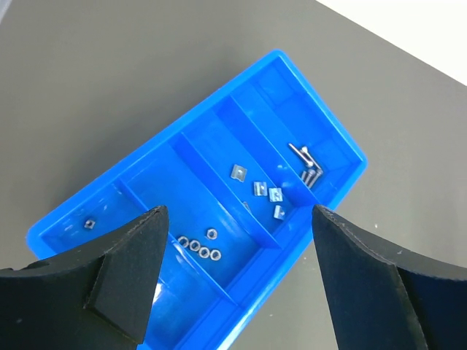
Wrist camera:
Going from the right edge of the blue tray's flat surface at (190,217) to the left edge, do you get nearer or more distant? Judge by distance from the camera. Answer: nearer
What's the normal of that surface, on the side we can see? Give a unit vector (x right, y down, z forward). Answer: (0.36, -0.20, -0.91)
